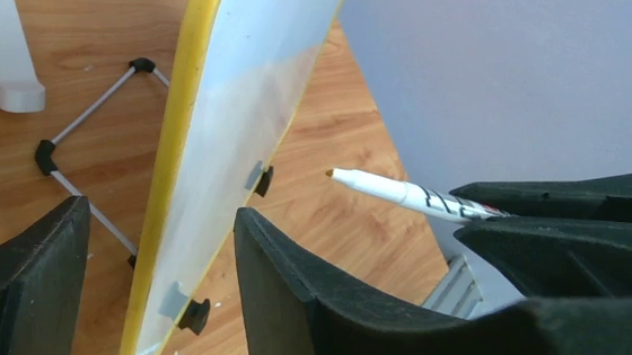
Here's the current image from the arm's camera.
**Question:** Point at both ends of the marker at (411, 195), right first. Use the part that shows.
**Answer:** (508, 223) and (326, 171)

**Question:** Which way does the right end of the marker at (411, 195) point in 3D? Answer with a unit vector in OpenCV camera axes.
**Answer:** [0.88, 0.25, 0.40]

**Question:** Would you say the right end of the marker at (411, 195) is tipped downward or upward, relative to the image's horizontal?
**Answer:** down

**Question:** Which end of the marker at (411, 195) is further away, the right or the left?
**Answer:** right

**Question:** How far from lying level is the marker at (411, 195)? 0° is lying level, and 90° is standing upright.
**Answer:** 27°

